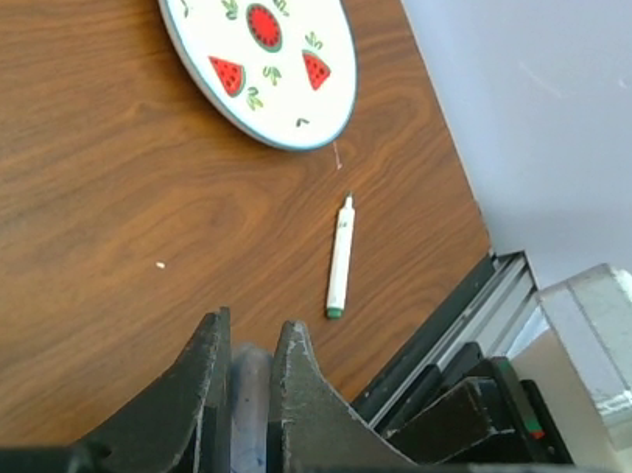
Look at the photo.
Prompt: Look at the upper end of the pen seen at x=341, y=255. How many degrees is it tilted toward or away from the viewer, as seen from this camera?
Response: 26 degrees away

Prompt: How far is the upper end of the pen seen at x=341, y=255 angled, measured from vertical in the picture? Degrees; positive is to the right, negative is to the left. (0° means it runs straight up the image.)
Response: 7

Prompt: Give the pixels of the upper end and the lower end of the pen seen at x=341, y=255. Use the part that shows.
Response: x=348, y=191 and x=333, y=318

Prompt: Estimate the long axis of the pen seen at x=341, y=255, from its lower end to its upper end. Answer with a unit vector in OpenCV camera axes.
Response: x=0.12, y=-0.88, z=0.46

